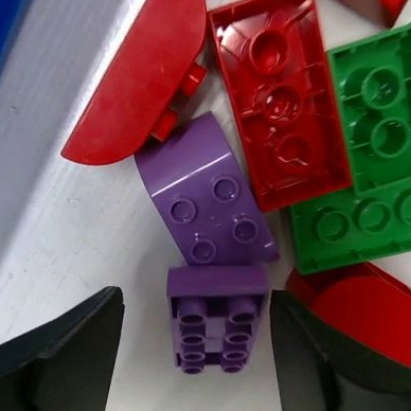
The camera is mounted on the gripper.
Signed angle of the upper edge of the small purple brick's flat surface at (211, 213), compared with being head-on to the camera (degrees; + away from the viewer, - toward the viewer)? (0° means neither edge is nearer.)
-13

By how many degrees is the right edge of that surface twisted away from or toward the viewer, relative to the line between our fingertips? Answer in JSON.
{"direction": "away", "degrees": 4}

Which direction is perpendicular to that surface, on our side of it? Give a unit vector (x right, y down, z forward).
(0.04, 0.21, -0.98)

